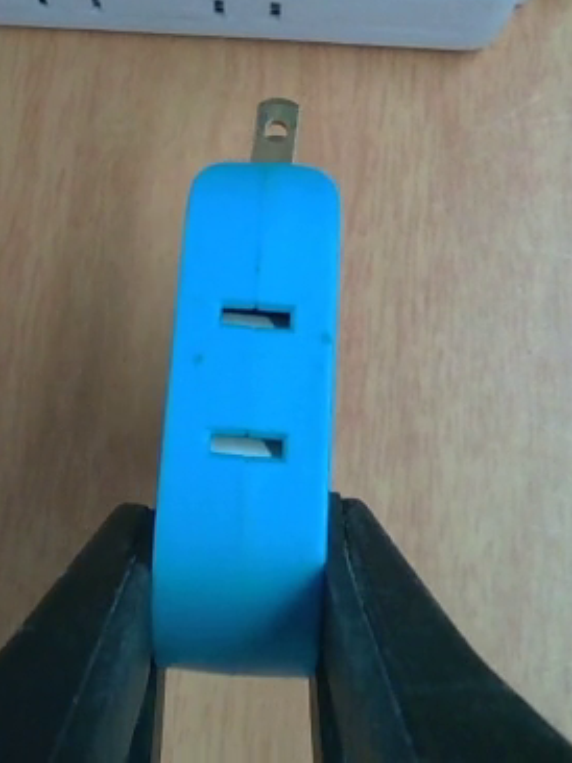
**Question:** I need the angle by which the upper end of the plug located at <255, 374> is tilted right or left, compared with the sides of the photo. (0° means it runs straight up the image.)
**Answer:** 5 degrees right

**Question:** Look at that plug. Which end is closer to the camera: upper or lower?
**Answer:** Lower

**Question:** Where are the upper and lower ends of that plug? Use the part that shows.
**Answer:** <277, 100> and <231, 673>

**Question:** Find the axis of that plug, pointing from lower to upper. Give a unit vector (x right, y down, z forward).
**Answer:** [0.07, -0.99, 0.15]

